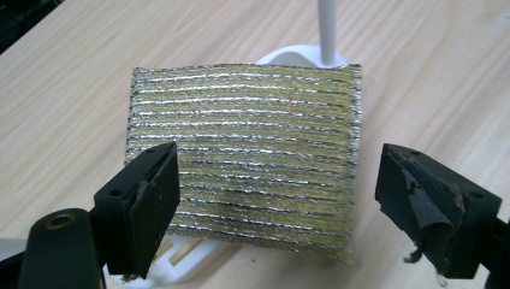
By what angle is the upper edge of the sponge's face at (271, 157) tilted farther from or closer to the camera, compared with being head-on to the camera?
Farther by 4 degrees.
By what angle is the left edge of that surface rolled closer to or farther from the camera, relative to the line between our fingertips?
Farther by 7 degrees.
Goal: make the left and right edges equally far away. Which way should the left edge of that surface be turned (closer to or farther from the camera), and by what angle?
Turn it closer to the camera by 3 degrees.
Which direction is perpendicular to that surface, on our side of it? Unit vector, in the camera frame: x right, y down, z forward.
(-0.12, -0.12, -0.99)
